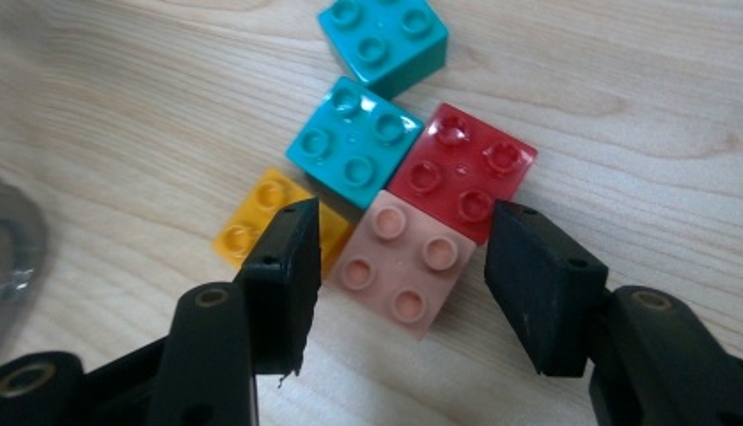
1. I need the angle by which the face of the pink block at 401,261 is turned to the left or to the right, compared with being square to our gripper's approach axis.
To the left by 8°
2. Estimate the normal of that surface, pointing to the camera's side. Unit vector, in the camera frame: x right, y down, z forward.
[-0.11, -0.17, -0.98]
